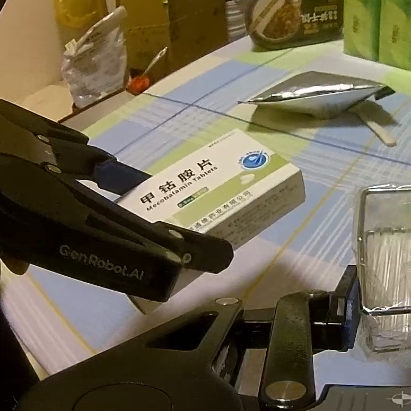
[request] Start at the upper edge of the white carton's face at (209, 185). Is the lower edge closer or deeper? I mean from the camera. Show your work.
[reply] Normal (right, down, forward): [-0.28, -0.71, -0.65]
Result: Closer
